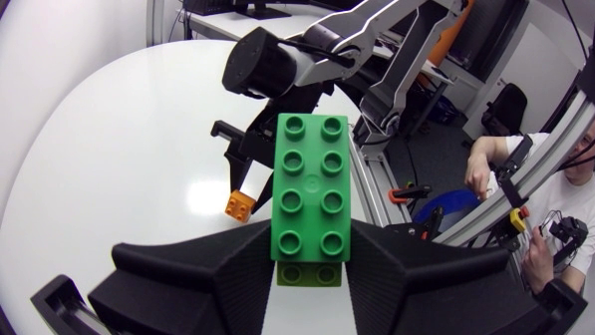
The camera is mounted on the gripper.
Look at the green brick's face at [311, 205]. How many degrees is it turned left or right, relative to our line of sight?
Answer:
0 degrees
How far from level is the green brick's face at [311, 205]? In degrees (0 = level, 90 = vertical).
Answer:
29 degrees
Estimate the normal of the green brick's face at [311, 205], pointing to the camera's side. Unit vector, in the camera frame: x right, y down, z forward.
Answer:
x=-0.06, y=-0.28, z=-0.96
